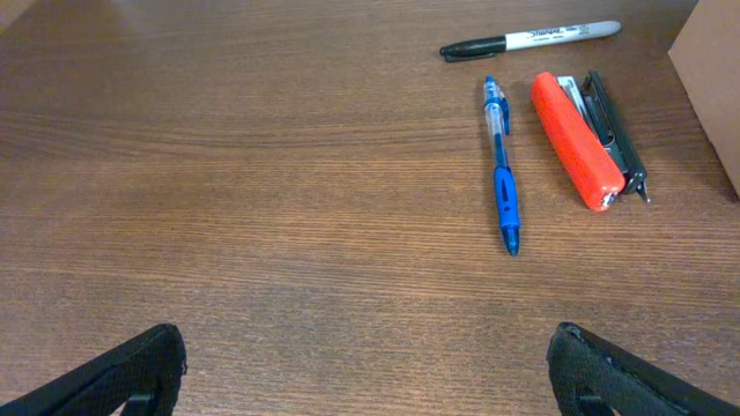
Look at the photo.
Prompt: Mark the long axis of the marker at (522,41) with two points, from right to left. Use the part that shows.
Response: (620,24) and (440,55)

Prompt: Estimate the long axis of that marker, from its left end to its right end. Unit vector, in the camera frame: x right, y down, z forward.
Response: x=0.98, y=-0.13, z=-0.12

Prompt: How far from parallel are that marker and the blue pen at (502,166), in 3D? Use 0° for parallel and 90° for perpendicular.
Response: 82°

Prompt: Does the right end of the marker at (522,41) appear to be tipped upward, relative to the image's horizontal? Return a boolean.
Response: true

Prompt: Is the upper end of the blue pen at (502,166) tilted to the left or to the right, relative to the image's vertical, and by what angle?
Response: 7° left

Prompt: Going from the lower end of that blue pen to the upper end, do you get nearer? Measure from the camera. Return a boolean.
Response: false

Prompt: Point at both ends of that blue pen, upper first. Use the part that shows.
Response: (491,74) and (512,255)

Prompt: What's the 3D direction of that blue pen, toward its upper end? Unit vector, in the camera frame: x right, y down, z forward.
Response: x=0.10, y=-0.83, z=0.55

